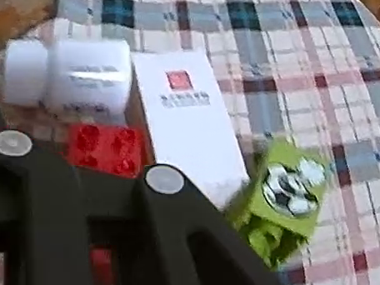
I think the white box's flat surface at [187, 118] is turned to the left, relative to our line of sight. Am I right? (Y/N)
N
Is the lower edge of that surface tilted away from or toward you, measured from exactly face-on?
toward
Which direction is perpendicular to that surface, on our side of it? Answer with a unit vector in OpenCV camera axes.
(0.33, -0.58, -0.75)
